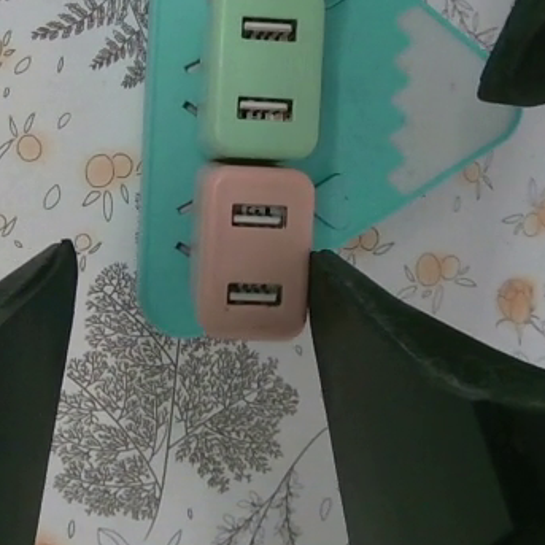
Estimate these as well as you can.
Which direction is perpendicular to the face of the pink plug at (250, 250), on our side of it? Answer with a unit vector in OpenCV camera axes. [0.08, 0.18, -0.98]
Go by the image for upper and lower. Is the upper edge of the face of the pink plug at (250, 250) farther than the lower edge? No.
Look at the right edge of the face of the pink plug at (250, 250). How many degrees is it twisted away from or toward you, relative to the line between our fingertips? 2 degrees toward.
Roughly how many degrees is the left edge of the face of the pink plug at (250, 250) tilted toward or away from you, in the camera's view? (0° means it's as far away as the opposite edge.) 3 degrees toward.
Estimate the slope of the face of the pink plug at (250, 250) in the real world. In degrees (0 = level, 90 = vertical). 16 degrees.
